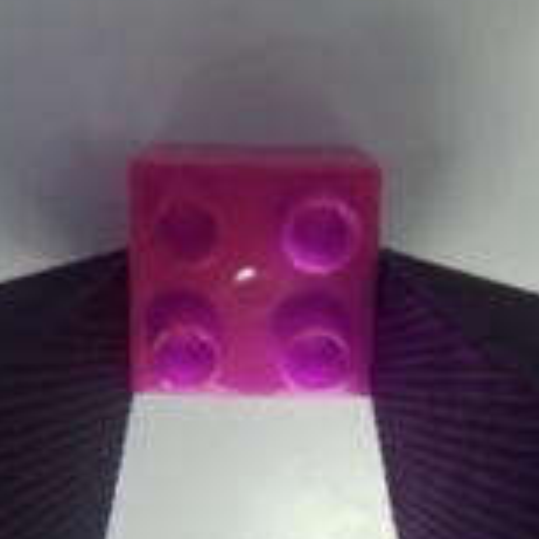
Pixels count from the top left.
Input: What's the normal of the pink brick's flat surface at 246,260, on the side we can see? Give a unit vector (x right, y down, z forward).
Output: (-0.01, 0.27, -0.96)
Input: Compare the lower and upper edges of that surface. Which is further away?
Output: lower
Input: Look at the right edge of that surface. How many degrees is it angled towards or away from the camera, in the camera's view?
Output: 2 degrees towards
